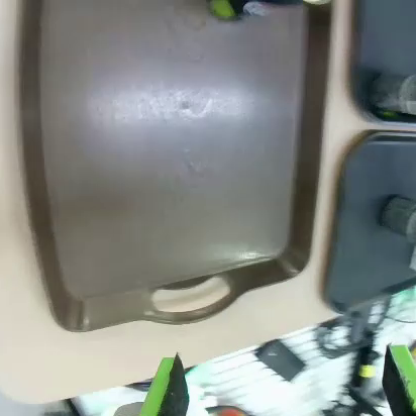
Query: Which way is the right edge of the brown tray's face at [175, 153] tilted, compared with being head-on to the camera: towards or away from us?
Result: away
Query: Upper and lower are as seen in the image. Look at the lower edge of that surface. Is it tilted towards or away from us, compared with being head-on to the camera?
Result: away
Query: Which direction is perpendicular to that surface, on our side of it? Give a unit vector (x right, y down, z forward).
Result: x=0.36, y=0.30, z=-0.88
